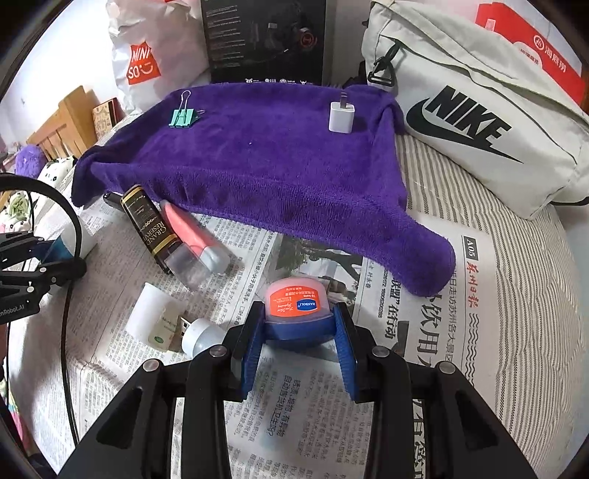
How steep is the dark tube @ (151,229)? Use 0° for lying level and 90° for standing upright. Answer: 19 deg.
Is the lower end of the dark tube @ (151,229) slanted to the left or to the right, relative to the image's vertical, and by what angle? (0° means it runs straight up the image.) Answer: Right by 33 deg.
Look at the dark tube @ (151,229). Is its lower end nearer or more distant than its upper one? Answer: Nearer.
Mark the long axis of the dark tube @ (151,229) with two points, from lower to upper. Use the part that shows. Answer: (178,267) and (127,190)
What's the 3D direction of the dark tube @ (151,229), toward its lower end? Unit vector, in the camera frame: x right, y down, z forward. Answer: [0.70, 0.71, -0.10]
